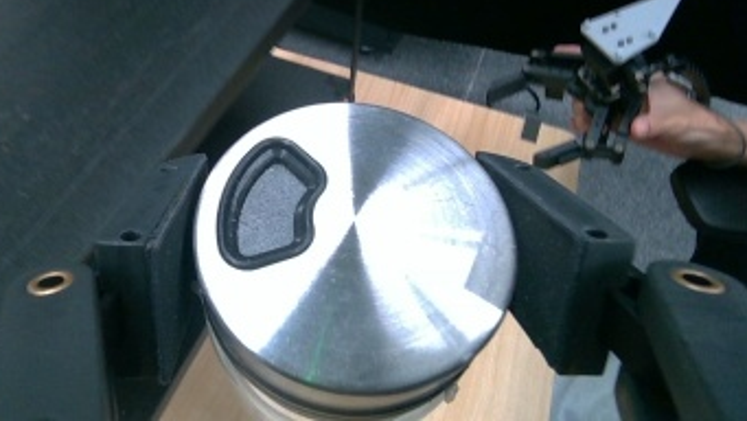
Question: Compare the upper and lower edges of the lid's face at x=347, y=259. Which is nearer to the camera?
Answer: The lower edge

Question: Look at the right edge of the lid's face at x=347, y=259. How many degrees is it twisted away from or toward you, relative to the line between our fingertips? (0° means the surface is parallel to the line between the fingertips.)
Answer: 0°

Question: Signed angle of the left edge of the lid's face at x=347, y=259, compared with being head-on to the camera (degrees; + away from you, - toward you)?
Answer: -6

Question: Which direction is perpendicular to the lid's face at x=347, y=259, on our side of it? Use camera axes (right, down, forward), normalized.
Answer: (0.14, -0.48, -0.87)

